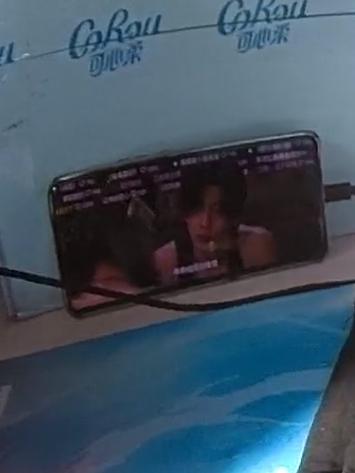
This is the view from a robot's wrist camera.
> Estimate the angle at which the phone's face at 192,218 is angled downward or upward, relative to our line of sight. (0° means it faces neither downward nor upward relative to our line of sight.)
5° downward
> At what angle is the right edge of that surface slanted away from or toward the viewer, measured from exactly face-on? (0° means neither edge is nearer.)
3° away from the viewer
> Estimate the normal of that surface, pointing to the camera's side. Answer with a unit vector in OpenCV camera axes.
x=0.04, y=0.11, z=-0.99
